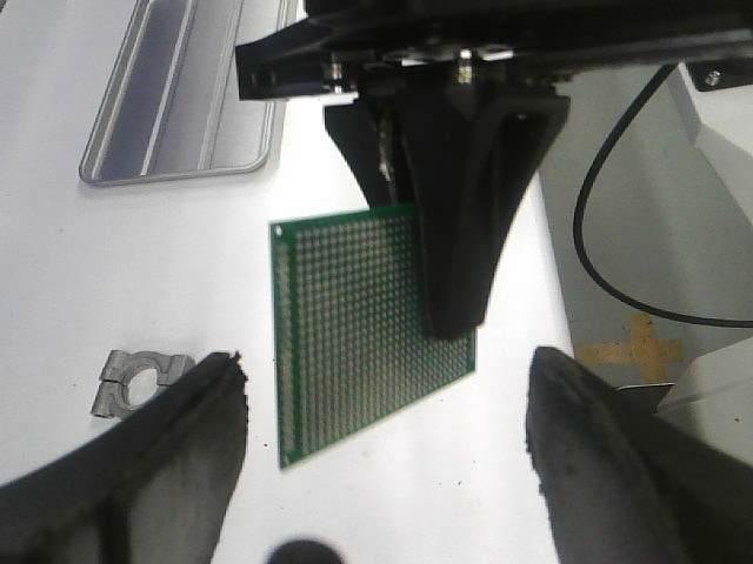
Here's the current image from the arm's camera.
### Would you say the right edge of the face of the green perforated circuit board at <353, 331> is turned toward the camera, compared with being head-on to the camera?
no

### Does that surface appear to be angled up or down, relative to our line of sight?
down

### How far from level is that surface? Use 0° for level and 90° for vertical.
66°

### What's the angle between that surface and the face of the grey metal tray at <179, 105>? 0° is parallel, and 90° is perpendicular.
66°

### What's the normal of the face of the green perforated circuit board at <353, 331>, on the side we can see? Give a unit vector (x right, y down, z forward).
(0.69, 0.18, -0.70)

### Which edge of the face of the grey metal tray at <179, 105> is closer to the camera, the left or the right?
right

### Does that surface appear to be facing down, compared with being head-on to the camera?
no

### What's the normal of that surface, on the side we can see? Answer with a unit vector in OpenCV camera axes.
(-0.16, -0.47, -0.87)

